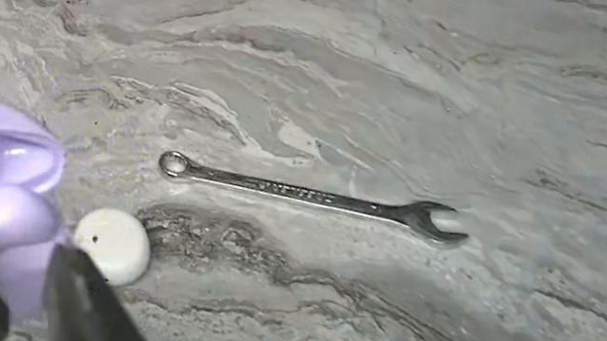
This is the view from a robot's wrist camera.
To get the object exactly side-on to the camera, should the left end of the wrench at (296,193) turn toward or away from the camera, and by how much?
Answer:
turn it toward the camera by 6°
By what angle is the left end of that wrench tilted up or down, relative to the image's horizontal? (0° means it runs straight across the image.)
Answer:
up by 12°
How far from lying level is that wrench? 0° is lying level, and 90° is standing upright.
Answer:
1°
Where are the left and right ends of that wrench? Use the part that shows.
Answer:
(158,164) and (467,229)
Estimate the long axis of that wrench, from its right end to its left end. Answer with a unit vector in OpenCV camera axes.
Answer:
x=-0.99, y=-0.10, z=0.09
